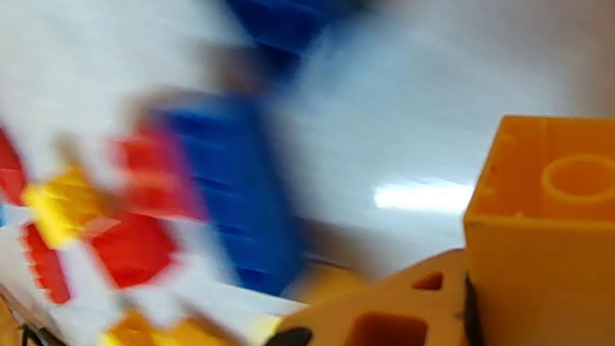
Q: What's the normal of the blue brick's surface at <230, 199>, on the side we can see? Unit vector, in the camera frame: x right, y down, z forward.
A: x=-0.52, y=0.44, z=-0.73
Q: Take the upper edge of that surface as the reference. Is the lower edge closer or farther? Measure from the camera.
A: Farther
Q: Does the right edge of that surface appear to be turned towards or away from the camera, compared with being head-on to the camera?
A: Towards
